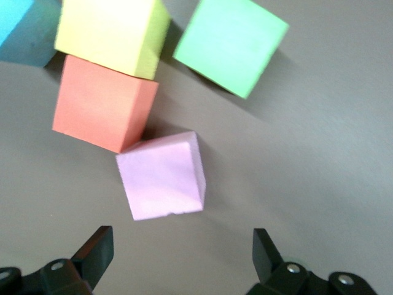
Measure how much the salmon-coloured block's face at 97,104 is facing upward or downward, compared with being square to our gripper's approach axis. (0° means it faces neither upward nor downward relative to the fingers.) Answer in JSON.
{"direction": "down", "degrees": 9}
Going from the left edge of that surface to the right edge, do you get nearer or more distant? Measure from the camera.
Nearer
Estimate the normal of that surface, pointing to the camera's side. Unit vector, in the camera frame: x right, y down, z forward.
[-0.07, 0.23, -0.97]
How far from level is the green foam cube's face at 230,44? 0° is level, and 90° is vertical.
1°
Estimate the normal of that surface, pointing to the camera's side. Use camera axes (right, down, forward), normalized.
[-0.07, 0.21, -0.98]
